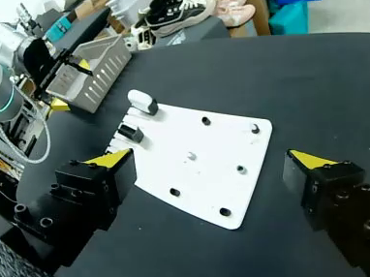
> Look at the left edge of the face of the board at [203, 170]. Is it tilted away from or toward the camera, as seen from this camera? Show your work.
Normal (right, down, forward): [-0.48, -0.42, -0.77]
Result: Away.
